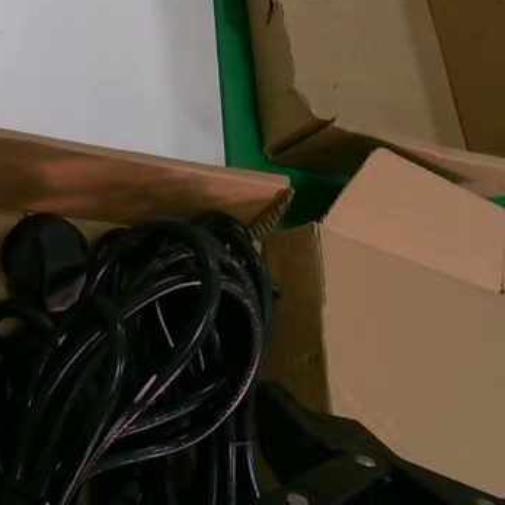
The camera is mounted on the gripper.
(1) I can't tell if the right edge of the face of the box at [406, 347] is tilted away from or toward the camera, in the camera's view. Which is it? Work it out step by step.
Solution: Normal (right, down, forward): (0.75, -0.17, -0.64)
Result: away
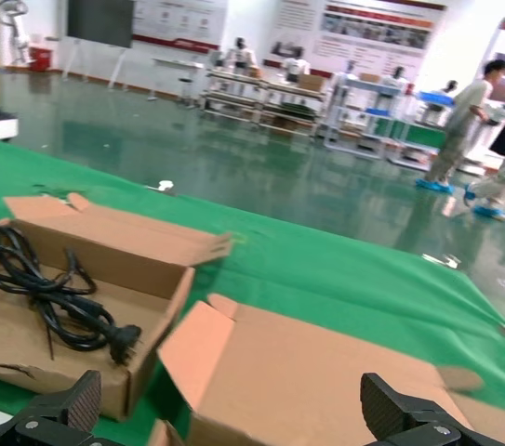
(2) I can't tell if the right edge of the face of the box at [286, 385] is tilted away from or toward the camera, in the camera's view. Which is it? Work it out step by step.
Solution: Normal (right, down, forward): (0.26, -0.95, -0.17)
Result: away
